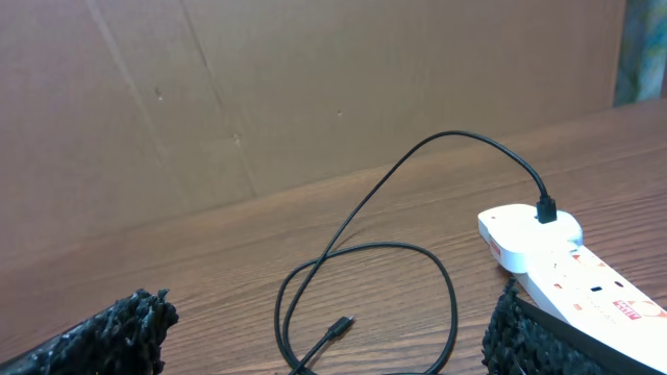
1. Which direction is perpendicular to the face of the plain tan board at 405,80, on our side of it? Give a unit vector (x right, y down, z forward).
(0.02, 0.42, -0.91)
